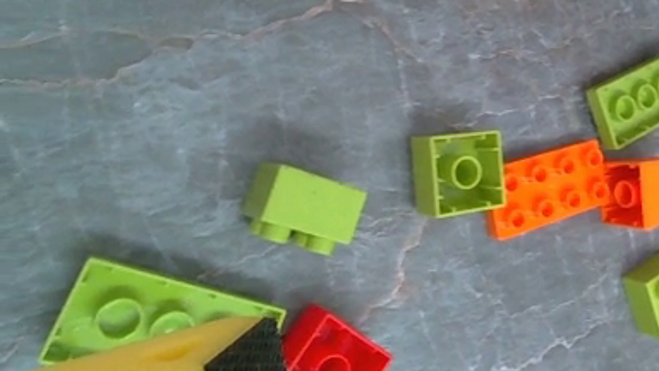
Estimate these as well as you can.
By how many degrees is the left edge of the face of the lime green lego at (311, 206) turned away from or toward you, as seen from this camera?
Toward by 17 degrees.
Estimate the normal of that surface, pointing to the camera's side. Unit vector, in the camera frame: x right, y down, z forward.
(0.31, 0.05, -0.95)
